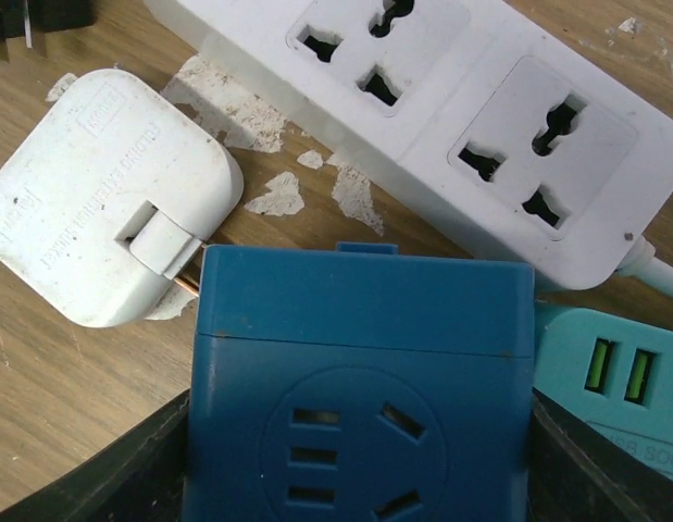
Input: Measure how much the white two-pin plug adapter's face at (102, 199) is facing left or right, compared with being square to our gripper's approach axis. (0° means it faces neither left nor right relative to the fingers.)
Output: 0 degrees
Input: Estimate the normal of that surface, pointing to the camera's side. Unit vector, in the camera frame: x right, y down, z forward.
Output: (-0.03, -0.05, -1.00)
